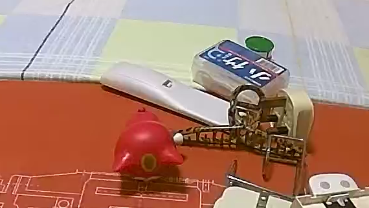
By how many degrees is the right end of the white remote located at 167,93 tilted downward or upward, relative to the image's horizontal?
Downward by 22°.
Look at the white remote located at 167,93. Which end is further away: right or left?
The left end.
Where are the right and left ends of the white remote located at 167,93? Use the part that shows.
229,119 and 104,68
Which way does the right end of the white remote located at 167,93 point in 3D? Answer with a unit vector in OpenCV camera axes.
[0.88, 0.37, -0.31]
